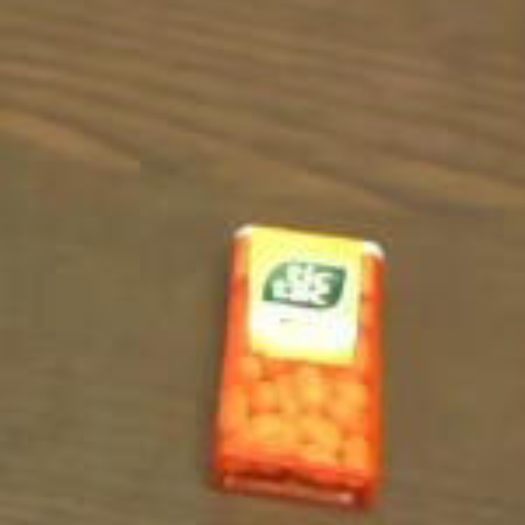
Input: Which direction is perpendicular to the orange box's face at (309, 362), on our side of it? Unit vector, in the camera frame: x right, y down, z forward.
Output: (0.06, -0.55, -0.83)
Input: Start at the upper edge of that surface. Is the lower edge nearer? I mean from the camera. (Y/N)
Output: Y
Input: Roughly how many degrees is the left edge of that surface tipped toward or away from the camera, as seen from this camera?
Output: 6 degrees toward the camera
